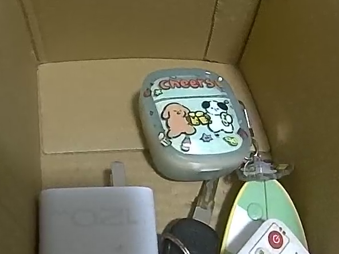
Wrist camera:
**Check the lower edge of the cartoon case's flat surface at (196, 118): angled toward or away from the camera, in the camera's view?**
toward

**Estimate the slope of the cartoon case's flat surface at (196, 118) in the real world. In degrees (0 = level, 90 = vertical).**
10°

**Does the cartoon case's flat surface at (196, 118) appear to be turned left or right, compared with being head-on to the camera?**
right

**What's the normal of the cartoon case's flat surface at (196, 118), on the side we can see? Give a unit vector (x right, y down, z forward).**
x=0.13, y=-0.46, z=-0.88

